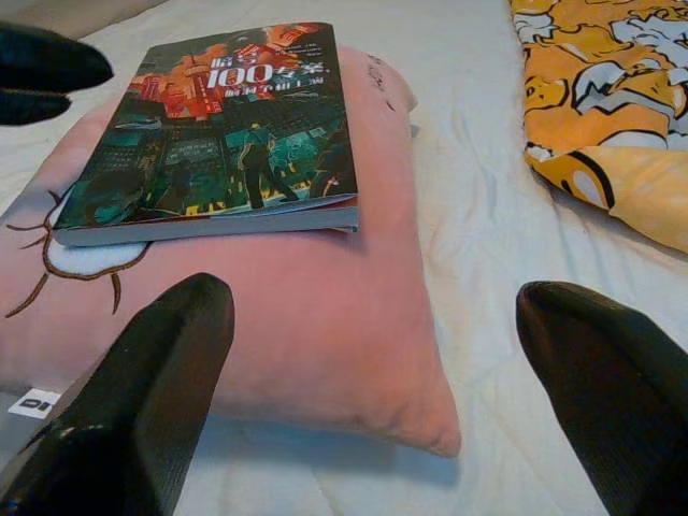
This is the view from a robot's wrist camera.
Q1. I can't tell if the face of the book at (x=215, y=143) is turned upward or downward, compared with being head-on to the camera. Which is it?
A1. Up

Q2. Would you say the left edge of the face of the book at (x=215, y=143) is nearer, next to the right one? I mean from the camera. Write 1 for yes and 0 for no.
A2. 0

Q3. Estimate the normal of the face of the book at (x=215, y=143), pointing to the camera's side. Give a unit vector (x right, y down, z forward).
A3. (-0.09, -0.64, -0.77)

